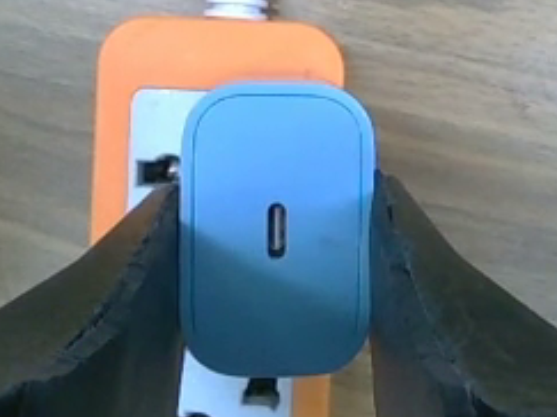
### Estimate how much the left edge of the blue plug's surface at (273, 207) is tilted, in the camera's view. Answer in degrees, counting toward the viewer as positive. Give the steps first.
Normal (right, down, forward): (0.00, 0.15, -0.99)
Result: 0

